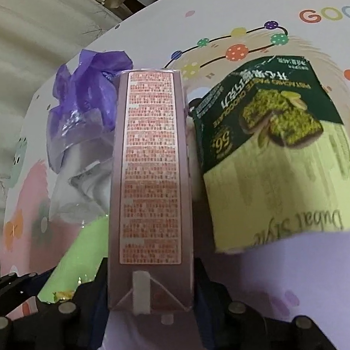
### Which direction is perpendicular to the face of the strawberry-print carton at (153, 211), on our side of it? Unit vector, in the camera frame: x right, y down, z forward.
x=0.09, y=-0.41, z=-0.91

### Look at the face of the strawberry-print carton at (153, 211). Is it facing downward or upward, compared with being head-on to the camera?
up

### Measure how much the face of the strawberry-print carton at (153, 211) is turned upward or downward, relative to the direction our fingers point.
up by 32 degrees

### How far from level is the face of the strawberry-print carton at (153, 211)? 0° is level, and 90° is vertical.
38 degrees

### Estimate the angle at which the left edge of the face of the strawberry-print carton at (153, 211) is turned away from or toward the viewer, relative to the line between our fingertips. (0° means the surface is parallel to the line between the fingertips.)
away by 1 degree

